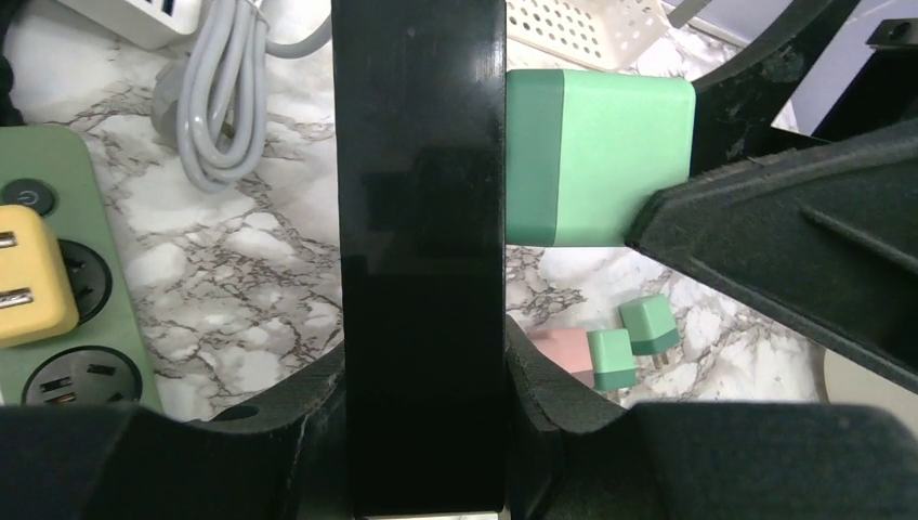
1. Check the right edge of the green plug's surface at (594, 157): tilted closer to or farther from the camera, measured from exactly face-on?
farther from the camera
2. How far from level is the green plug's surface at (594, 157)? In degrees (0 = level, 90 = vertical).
34°
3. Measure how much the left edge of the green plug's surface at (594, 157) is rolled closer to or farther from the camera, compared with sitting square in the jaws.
closer to the camera by 5°
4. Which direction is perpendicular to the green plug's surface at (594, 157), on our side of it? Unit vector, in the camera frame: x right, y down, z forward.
x=0.10, y=0.14, z=-0.99
